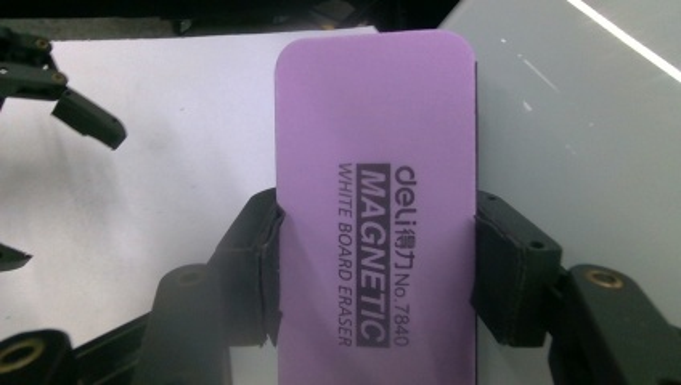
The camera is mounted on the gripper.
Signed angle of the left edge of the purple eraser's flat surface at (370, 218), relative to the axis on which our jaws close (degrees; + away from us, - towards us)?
7
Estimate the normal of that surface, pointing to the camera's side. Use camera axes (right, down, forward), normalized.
x=-0.12, y=0.04, z=-0.99
